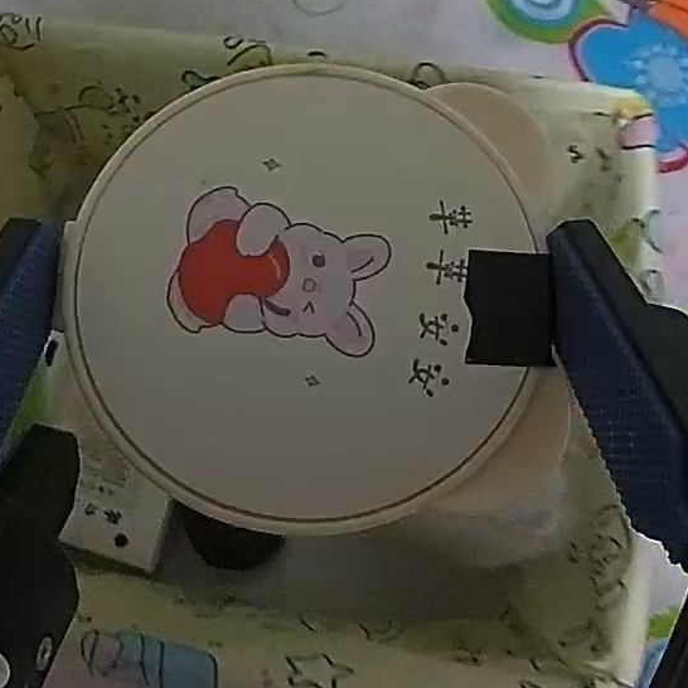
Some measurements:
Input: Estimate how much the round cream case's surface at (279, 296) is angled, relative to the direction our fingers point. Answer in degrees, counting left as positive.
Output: 3
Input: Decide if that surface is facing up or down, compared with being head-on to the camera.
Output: up
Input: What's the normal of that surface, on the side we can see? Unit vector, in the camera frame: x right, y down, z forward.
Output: (0.01, -0.10, -1.00)
